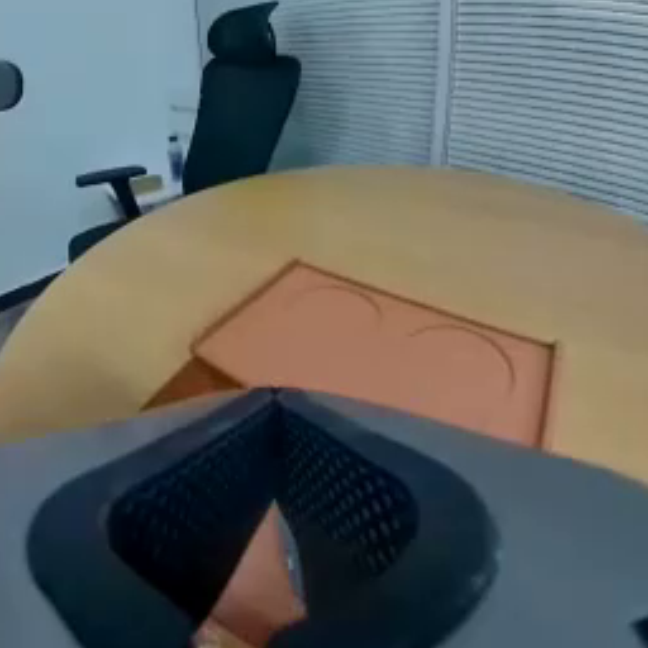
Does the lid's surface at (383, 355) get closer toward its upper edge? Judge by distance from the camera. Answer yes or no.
No.
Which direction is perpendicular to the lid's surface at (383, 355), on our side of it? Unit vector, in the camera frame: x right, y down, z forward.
x=0.01, y=-0.72, z=-0.69
